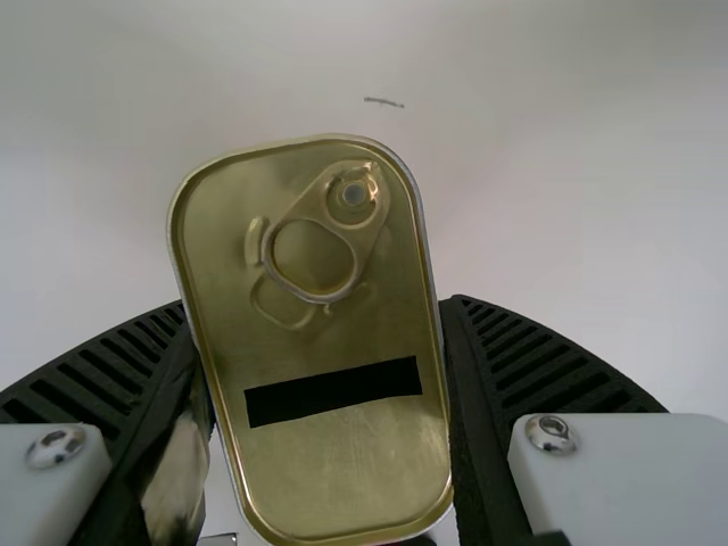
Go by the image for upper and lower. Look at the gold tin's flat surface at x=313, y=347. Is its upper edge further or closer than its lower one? Closer.
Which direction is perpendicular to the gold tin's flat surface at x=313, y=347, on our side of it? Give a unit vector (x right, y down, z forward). (0.07, 0.14, -0.99)
